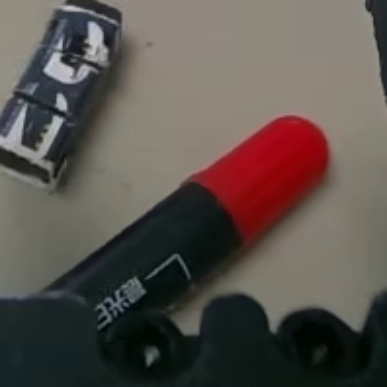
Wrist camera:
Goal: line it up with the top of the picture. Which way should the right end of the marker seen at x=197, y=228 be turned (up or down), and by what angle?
turn it 37 deg down

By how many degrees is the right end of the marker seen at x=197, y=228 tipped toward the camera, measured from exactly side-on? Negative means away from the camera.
-24

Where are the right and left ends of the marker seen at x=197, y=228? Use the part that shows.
x=322, y=133 and x=67, y=325

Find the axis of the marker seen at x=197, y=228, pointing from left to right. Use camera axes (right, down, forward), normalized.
(0.74, -0.53, 0.41)

